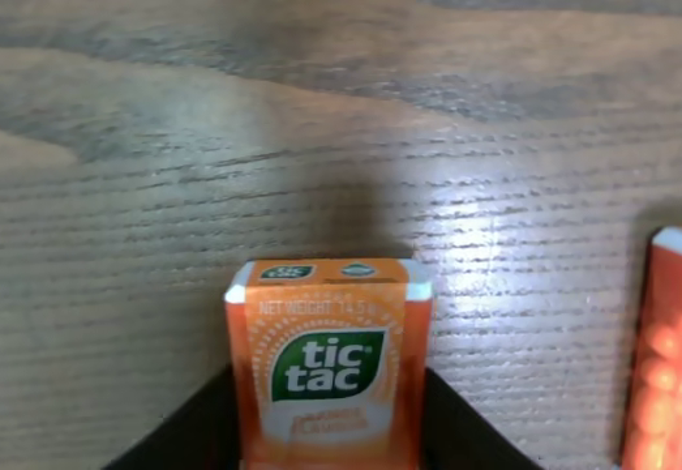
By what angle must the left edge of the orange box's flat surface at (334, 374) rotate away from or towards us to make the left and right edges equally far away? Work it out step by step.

Normal (right, down, forward): [0.06, 0.19, -0.98]
Result: Turn it 2° away from us

